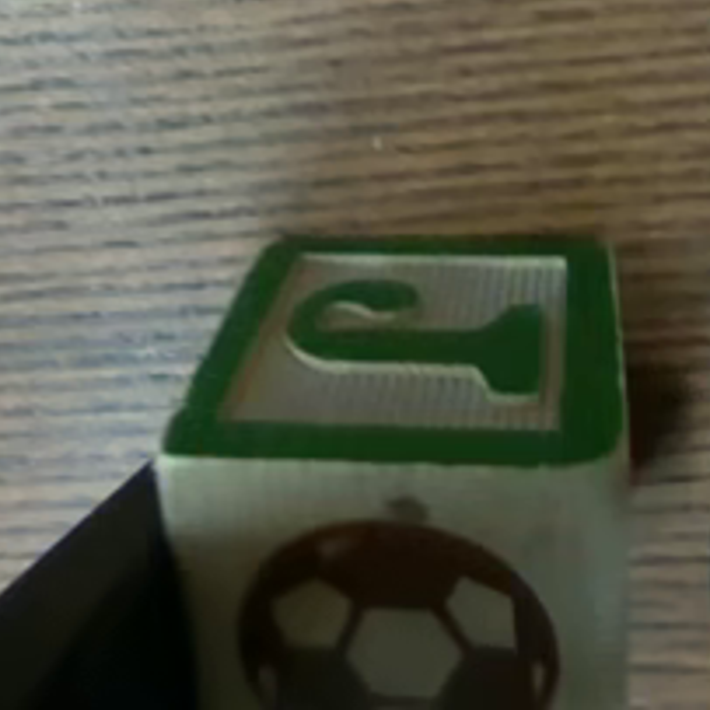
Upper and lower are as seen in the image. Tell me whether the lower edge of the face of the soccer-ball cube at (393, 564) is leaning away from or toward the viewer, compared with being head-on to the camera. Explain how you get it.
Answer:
Normal (right, down, forward): [-0.17, 0.48, -0.86]
Result: Away.
